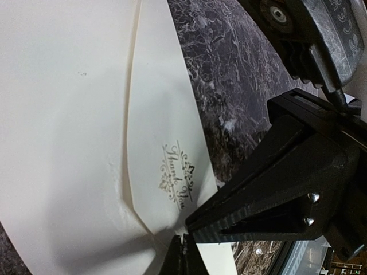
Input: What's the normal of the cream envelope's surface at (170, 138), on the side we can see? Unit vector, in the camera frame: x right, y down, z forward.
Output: [0.65, -0.09, -0.76]
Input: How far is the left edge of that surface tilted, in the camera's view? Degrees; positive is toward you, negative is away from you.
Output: 36
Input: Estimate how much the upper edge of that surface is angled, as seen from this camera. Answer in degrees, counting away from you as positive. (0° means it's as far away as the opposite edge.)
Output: 6
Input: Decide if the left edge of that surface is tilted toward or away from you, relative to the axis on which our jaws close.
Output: Toward me
